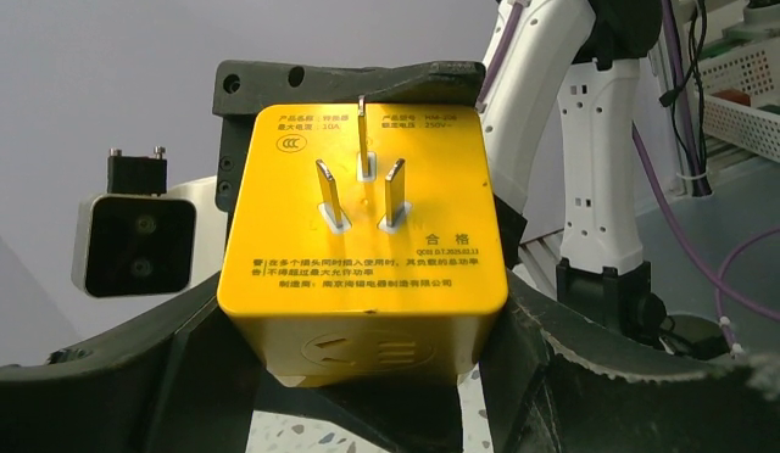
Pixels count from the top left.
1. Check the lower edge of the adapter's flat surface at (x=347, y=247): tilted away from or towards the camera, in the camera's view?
Towards
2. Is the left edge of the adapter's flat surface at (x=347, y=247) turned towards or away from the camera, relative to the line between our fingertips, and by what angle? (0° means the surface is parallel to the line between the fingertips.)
Away by 1°
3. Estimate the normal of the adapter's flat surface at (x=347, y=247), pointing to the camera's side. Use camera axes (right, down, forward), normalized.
(-0.01, -0.53, -0.85)
